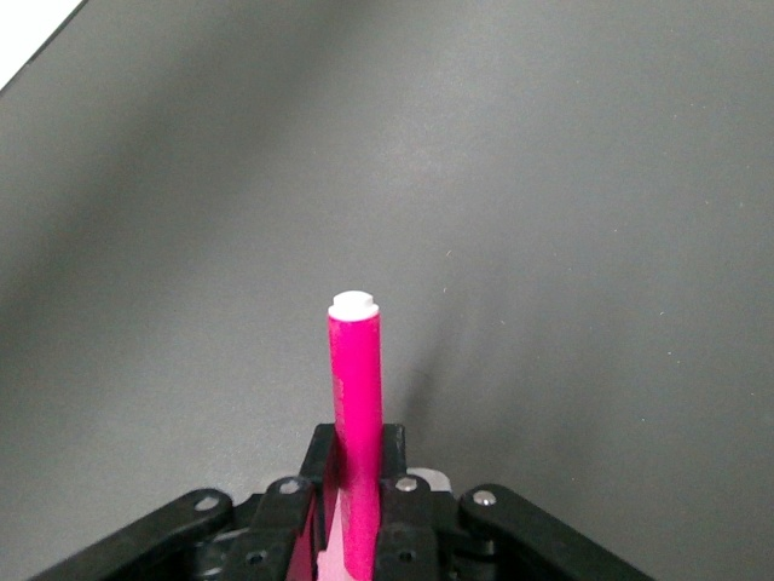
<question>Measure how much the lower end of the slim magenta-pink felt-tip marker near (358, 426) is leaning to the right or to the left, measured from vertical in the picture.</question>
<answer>2° right</answer>
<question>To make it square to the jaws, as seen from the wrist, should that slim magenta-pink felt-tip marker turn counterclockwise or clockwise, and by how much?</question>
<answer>0°</answer>
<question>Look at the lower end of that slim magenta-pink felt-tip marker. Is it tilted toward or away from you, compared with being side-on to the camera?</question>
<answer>away</answer>
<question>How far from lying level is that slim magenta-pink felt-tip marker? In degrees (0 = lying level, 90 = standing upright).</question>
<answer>10°</answer>
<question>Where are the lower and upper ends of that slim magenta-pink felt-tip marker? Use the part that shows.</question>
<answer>(363, 580) and (354, 292)</answer>
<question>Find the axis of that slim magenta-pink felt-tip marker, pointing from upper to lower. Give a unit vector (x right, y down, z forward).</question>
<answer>(0.01, 0.98, 0.20)</answer>
